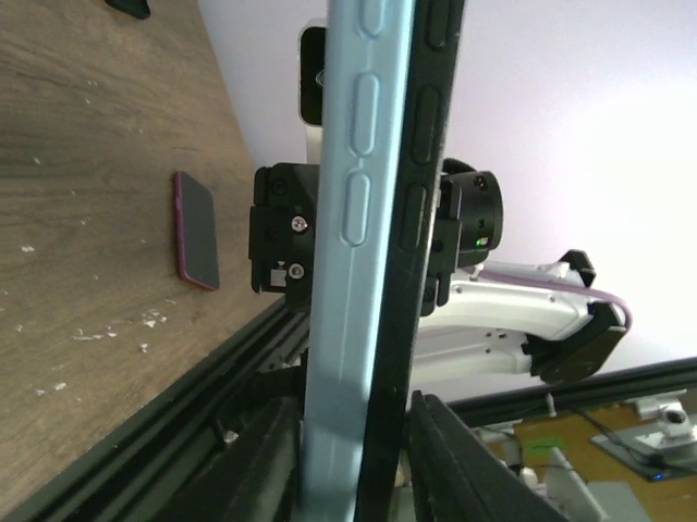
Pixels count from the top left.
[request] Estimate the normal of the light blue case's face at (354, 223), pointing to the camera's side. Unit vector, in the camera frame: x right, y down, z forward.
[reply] x=0.01, y=0.24, z=-0.97
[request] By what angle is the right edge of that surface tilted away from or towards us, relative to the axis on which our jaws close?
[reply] 1° away from us
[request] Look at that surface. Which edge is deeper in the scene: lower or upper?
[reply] the lower edge
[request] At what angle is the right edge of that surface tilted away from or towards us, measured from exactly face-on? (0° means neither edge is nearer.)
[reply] 1° away from us
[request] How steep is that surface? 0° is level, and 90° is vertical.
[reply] 80°
